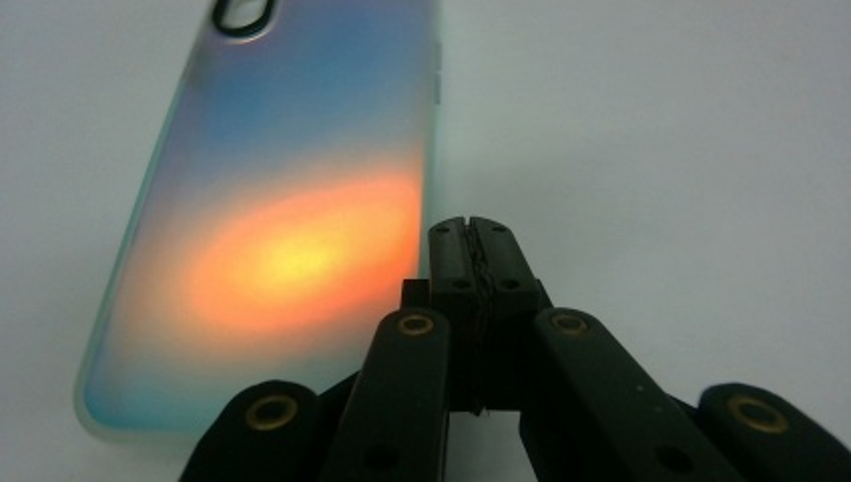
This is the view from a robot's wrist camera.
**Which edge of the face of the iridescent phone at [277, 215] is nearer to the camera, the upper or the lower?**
Lower.

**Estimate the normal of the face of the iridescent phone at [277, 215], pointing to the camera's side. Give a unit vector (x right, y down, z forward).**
(0.01, -0.36, -0.93)

